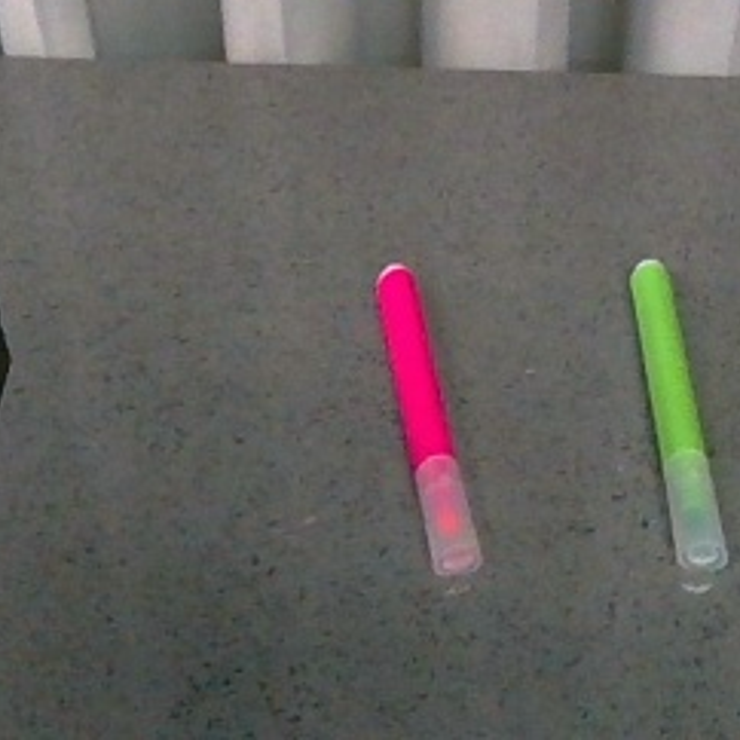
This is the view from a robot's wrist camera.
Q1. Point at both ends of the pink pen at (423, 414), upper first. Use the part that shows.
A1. (389, 265) and (460, 574)

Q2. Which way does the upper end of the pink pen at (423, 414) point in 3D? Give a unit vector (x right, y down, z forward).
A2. x=-0.14, y=-0.72, z=0.68

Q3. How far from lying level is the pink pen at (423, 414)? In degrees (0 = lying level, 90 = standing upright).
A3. 2 degrees.

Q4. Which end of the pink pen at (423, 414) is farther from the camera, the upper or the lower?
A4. Upper.

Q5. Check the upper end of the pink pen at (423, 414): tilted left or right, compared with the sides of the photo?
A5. Left.

